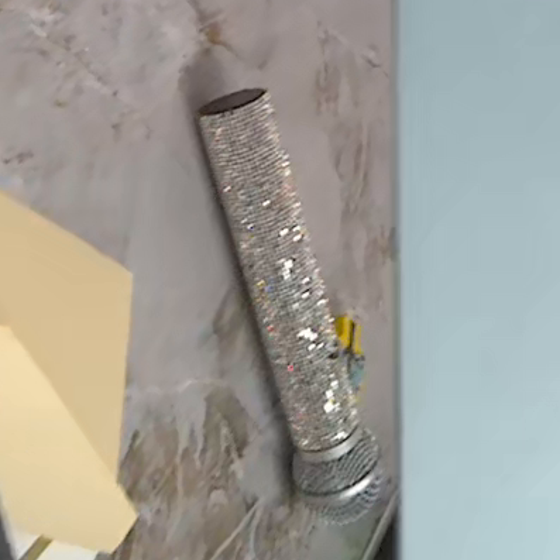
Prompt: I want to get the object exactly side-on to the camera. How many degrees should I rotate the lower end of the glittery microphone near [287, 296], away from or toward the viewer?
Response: Turn it toward the viewer by 23 degrees

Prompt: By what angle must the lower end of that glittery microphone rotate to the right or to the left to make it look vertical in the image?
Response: Turn it to the left by 16 degrees

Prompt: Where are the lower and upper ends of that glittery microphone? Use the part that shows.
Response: [352, 519] and [228, 94]

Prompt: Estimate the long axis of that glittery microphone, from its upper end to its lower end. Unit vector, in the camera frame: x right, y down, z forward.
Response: [0.30, 0.88, 0.35]

